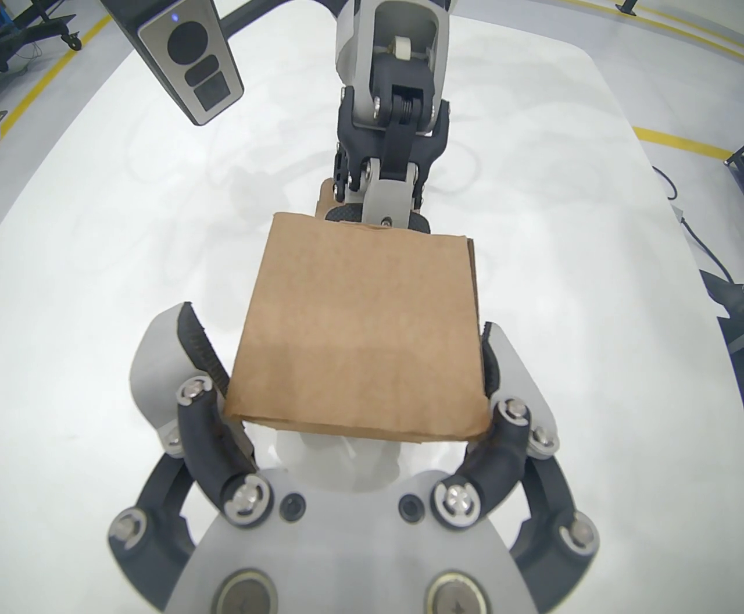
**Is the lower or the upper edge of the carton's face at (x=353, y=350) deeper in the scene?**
Upper

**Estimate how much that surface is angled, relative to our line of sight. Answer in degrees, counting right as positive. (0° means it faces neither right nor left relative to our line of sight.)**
4

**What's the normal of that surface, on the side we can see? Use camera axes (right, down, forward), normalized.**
x=0.12, y=-0.37, z=-0.92

